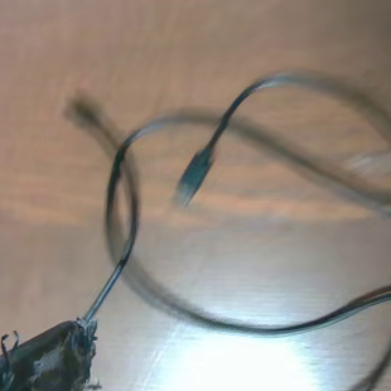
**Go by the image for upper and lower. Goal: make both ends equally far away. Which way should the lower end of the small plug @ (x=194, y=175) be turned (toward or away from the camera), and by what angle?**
Turn it toward the camera by 6°.

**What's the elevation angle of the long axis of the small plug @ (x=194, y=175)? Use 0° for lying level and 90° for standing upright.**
0°.

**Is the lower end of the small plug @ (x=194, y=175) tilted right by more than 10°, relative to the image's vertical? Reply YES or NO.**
NO

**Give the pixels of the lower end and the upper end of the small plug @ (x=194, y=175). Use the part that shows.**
(x=178, y=204) and (x=210, y=146)

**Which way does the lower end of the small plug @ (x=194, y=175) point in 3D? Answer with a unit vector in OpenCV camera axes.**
(-0.49, 0.86, 0.14)

